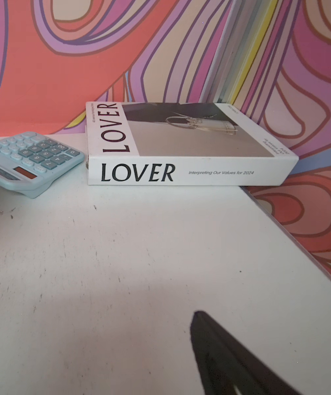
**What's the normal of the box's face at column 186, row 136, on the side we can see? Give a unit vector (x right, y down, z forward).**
x=0.24, y=-0.74, z=-0.63

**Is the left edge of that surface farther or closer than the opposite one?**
Closer.

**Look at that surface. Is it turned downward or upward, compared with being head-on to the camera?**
Up.

